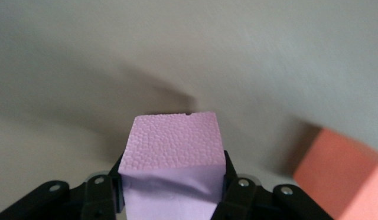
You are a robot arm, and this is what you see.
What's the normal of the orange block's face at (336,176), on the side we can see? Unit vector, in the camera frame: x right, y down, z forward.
x=-0.92, y=-0.32, z=-0.21
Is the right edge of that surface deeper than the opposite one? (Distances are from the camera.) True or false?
False
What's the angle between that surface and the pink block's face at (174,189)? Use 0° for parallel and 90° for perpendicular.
89°
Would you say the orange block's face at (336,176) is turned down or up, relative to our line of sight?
Up
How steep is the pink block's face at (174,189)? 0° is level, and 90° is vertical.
4°
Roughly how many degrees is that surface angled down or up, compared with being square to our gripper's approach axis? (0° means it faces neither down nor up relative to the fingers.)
Down by 12°
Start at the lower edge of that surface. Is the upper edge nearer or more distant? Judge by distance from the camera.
Nearer
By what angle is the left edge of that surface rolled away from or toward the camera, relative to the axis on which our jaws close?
Toward the camera by 3°
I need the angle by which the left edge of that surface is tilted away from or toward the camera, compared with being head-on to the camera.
0°
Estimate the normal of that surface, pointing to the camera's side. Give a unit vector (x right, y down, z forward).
x=0.05, y=0.41, z=-0.91
